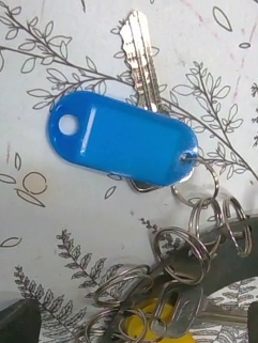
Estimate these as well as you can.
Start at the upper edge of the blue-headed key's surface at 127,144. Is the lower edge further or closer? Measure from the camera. Further.
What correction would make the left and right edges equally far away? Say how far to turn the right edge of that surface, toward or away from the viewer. Turn it 16 degrees toward the viewer.
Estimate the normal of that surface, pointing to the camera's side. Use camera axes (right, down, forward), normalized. [0.28, 0.24, -0.93]
